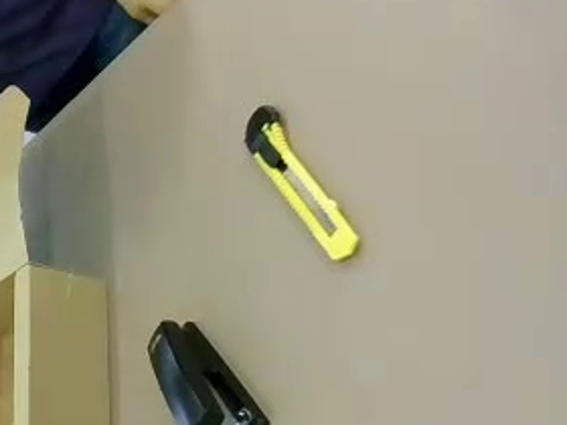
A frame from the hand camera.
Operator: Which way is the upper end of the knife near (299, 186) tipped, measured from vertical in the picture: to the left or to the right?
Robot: to the left
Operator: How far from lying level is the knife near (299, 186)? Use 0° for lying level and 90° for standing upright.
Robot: 2 deg
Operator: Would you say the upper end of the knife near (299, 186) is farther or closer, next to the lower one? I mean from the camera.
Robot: farther
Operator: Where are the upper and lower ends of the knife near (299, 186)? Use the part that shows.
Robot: (247, 116) and (349, 259)
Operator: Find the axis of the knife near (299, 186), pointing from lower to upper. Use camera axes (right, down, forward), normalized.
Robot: (-0.46, -0.66, 0.59)
